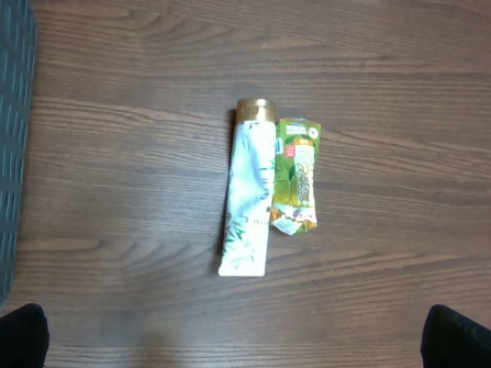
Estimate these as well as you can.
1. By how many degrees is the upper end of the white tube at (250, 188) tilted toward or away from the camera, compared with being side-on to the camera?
away by 6°
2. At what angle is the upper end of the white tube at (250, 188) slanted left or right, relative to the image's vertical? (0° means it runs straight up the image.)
right by 5°
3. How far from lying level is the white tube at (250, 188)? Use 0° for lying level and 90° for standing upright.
2°
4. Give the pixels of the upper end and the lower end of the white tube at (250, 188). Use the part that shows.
(258, 98) and (242, 277)
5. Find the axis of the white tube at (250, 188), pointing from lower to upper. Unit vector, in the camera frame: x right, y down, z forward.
x=0.09, y=-0.99, z=0.11
